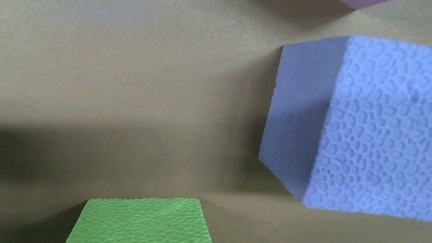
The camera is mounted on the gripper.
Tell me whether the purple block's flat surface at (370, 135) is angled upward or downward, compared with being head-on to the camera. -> Down
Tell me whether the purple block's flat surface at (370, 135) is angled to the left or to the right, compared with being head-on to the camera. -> Right
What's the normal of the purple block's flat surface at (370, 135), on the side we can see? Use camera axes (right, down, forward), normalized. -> x=0.12, y=0.14, z=-0.98
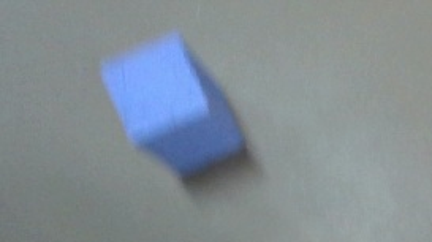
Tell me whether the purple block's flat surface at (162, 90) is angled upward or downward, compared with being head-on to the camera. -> Up
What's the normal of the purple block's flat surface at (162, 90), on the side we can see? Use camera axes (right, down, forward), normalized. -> x=-0.42, y=-0.42, z=-0.81
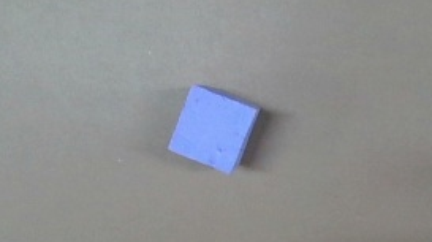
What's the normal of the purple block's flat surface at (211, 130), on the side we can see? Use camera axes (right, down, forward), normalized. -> x=-0.18, y=0.05, z=-0.98
